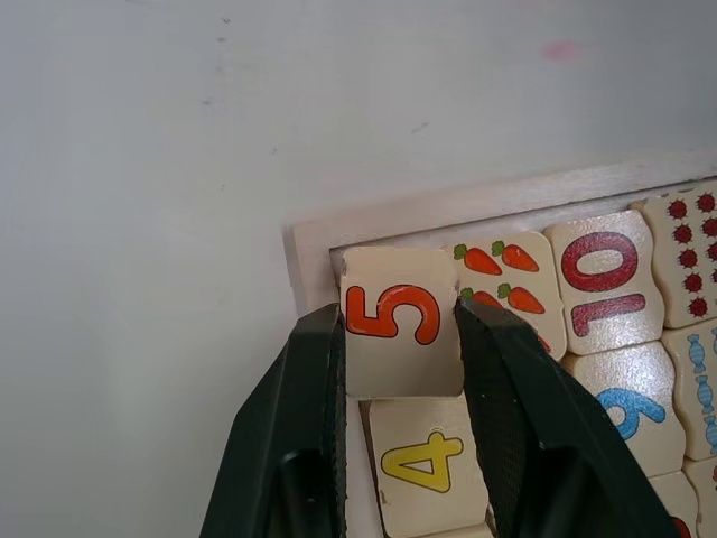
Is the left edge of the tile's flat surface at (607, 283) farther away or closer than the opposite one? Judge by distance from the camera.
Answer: Closer.
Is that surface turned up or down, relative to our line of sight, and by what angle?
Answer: 2 degrees down.
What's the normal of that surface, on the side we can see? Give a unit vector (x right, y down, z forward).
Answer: [0.07, 0.00, -1.00]
